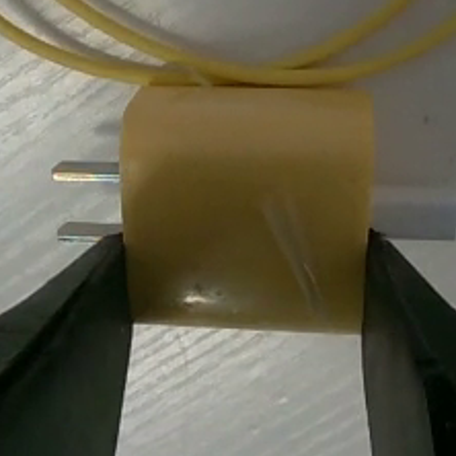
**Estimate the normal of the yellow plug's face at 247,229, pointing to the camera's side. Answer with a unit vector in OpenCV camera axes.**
[-0.12, 0.38, -0.92]

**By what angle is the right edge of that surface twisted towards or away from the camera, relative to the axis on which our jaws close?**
3 degrees towards

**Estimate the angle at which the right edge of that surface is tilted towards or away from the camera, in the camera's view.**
6 degrees towards

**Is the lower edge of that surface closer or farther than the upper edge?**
farther

